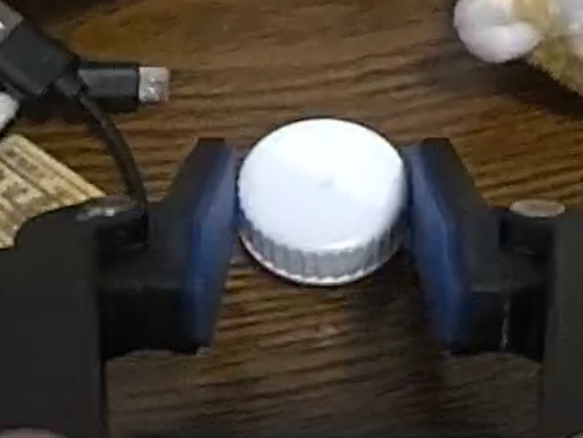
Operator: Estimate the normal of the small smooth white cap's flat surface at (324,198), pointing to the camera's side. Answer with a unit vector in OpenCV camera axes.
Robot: (-0.07, -0.45, -0.89)
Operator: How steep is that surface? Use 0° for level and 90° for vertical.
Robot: 10°.
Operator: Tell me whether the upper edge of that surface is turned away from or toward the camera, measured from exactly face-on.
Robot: Away.
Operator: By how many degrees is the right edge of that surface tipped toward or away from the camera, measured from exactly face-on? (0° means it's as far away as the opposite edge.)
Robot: Toward by 3°.
